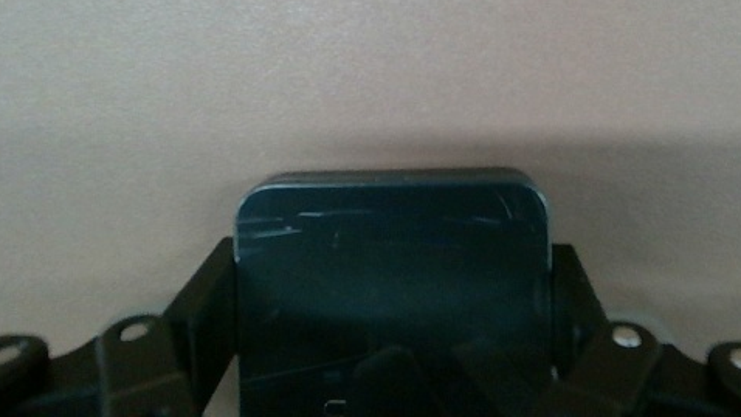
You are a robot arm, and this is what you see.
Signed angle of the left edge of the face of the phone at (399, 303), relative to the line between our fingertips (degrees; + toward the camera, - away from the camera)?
-1
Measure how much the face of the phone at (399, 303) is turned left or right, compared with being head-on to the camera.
left by 4°
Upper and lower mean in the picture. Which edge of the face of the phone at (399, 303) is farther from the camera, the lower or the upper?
the lower edge
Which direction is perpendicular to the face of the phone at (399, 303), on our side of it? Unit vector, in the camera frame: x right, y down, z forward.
(-0.12, 0.21, -0.97)
